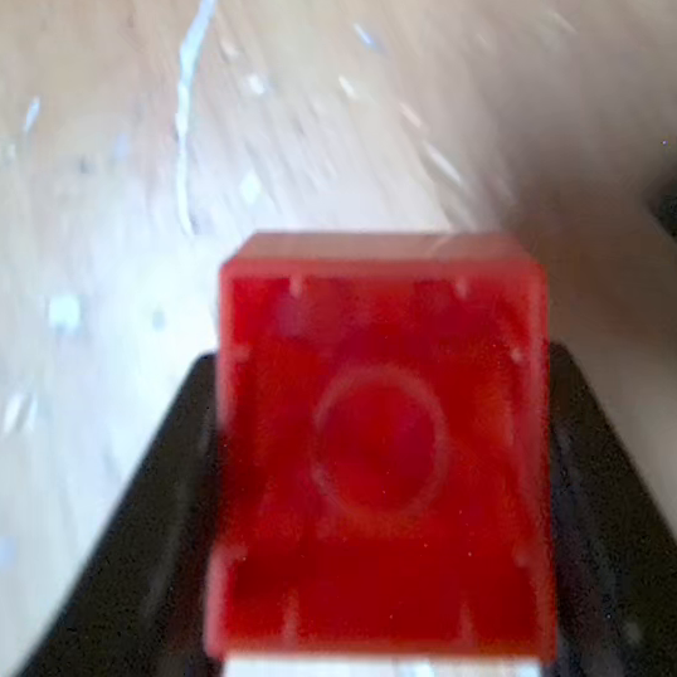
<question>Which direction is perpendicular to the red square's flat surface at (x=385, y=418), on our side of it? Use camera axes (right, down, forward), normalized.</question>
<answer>(-0.08, 0.24, -0.97)</answer>
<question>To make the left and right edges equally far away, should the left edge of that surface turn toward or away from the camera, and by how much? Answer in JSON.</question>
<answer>{"turn": "toward", "degrees": 2}</answer>
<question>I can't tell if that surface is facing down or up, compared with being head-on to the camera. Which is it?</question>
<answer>Down</answer>
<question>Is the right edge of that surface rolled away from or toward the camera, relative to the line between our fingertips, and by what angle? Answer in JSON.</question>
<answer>{"direction": "toward", "degrees": 3}</answer>
